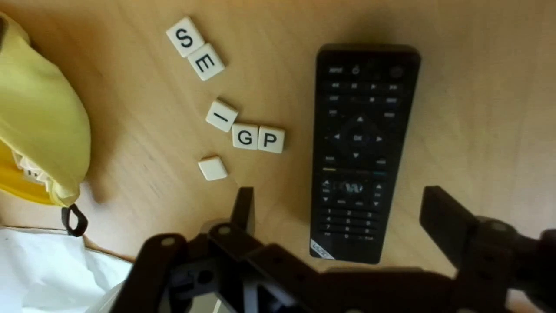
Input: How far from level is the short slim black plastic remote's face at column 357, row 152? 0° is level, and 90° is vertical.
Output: 2°.
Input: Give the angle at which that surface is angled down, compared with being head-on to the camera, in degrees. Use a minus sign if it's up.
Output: 30
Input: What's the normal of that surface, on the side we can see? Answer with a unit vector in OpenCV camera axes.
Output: (-0.22, 0.51, -0.83)
